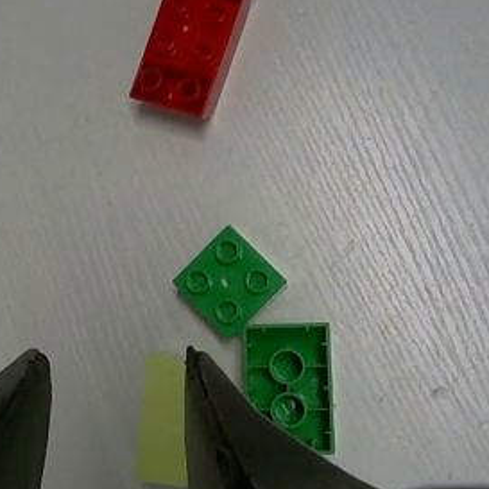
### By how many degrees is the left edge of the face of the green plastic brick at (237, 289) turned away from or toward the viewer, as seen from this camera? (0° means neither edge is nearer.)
4° away.

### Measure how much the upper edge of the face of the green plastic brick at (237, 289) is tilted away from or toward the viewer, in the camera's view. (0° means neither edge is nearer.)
4° away.

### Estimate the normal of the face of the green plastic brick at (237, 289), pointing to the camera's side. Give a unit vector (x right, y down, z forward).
x=-0.06, y=-0.14, z=-0.99

